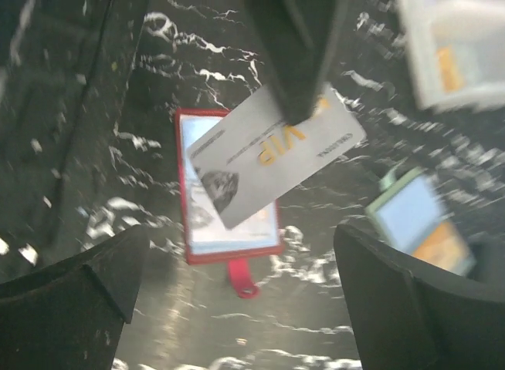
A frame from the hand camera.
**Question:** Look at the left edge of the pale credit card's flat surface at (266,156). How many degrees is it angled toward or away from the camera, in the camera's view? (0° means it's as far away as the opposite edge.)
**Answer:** 21° away

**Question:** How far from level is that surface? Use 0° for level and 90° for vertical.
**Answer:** 46°

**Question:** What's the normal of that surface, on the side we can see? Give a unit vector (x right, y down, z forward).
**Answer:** x=-0.39, y=0.02, z=-0.92

